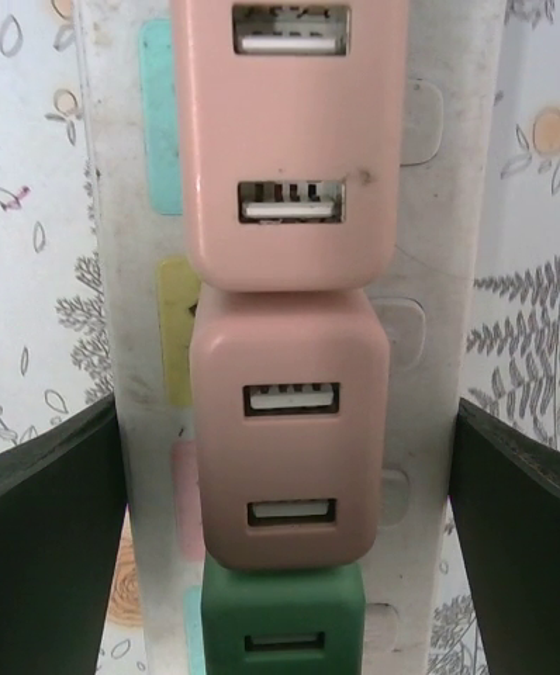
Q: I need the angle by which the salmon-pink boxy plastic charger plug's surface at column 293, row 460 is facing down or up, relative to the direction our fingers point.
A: 32 degrees up
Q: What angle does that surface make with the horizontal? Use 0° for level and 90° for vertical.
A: 9 degrees
